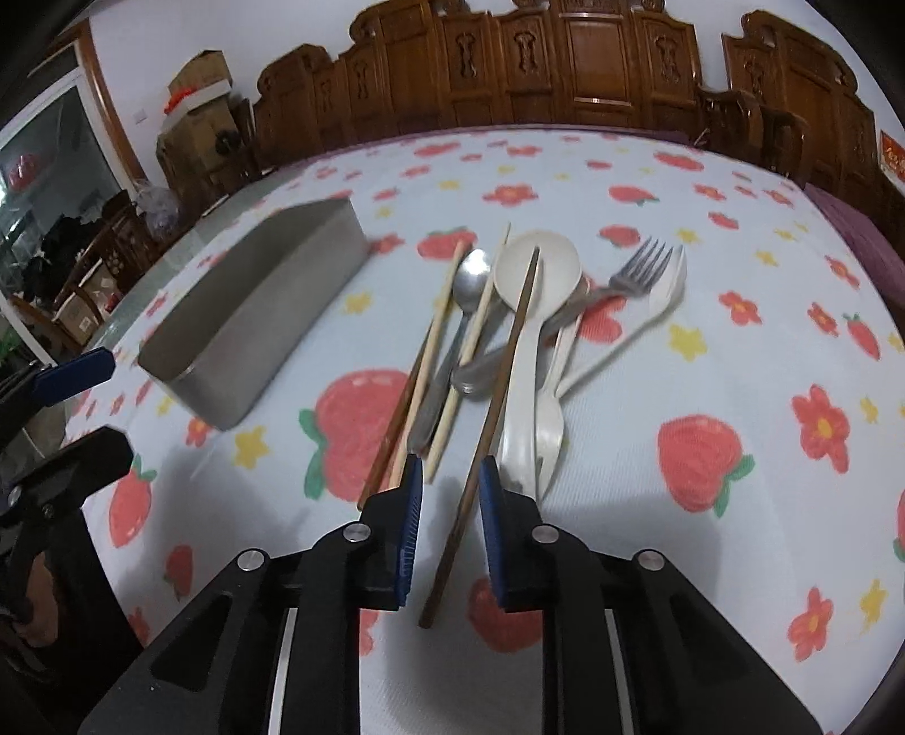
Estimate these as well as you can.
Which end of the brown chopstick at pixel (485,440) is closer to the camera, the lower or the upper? Lower.
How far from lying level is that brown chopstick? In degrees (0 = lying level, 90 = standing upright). 7 degrees.
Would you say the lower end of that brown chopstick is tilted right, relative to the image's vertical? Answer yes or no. No.
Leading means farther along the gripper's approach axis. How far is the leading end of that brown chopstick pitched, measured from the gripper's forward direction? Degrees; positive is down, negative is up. -49
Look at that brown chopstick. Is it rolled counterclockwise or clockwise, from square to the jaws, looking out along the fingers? Clockwise.
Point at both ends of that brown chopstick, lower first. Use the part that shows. (423,627) and (536,248)
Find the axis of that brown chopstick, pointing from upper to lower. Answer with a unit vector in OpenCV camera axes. x=-0.30, y=0.84, z=-0.46
